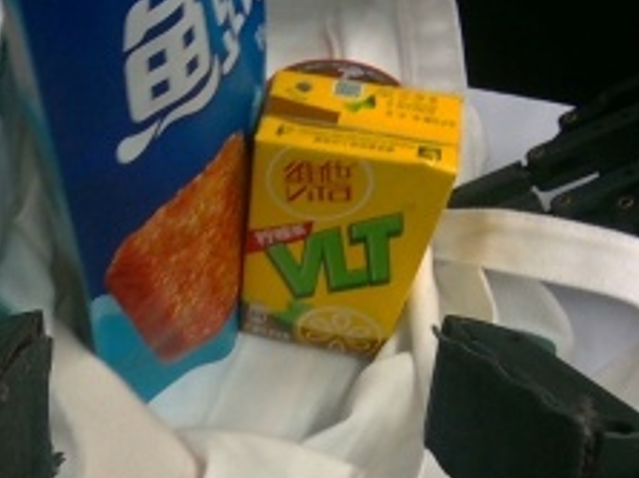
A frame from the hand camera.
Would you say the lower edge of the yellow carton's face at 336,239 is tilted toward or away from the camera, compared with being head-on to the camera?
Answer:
away
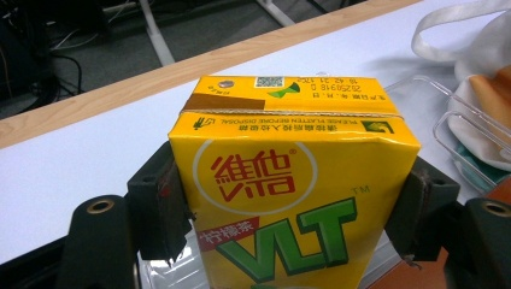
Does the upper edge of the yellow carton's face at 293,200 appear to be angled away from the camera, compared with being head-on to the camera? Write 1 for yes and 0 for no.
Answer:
0
